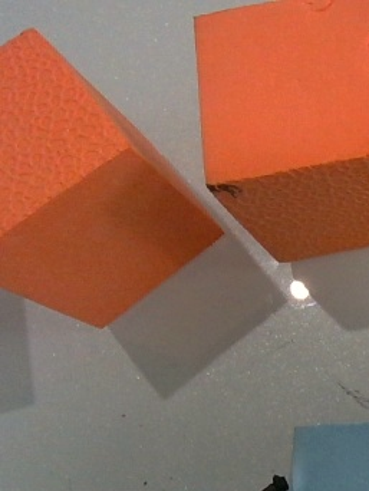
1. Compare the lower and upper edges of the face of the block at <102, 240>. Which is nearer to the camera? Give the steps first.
Normal (right, down, forward): [0.48, 0.66, -0.57]
Result: upper
